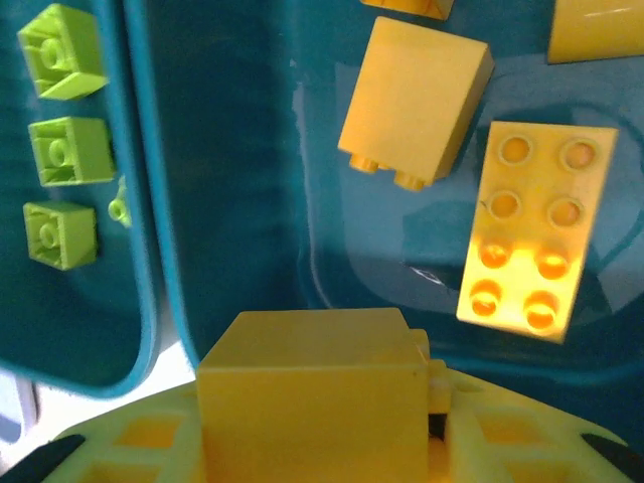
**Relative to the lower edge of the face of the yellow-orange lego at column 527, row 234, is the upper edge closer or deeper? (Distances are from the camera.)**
closer

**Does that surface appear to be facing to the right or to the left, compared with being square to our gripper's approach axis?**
to the left

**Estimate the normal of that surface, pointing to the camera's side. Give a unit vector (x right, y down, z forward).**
(-0.44, 0.20, -0.88)

